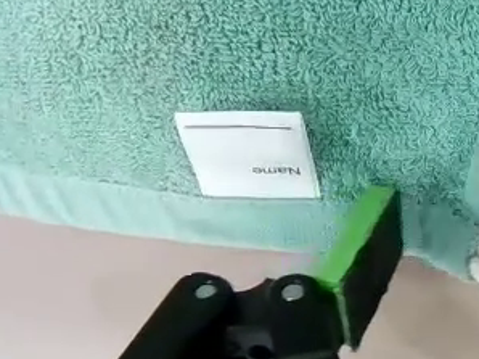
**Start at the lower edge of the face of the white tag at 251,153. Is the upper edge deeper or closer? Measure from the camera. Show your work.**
Normal (right, down, forward): x=-0.27, y=0.46, z=-0.85
Result: closer

